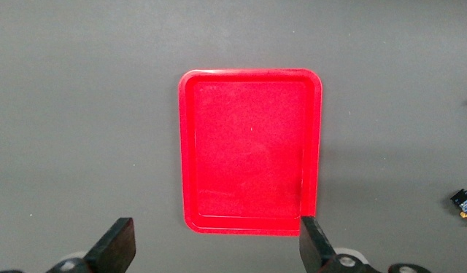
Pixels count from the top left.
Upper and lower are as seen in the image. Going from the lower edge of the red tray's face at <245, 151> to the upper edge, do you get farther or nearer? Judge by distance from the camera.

Nearer.

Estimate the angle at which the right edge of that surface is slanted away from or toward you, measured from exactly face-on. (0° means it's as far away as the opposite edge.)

Toward me by 2°.

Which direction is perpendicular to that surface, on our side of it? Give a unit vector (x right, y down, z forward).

(-0.08, 0.22, -0.97)

